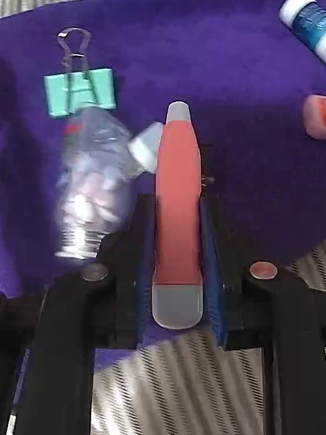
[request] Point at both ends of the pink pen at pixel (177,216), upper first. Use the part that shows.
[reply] (178,102) and (176,329)
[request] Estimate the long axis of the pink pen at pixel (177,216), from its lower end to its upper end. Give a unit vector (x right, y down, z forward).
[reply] x=0.03, y=-0.95, z=0.30
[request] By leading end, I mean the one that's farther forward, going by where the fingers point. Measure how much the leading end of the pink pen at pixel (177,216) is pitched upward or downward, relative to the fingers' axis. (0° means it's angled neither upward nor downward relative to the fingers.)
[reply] up by 40 degrees
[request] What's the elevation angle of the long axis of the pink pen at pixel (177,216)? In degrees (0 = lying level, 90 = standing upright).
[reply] 2 degrees
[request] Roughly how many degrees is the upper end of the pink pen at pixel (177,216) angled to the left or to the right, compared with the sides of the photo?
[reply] right by 1 degree
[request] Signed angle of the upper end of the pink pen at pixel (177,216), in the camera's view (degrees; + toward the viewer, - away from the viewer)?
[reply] -20
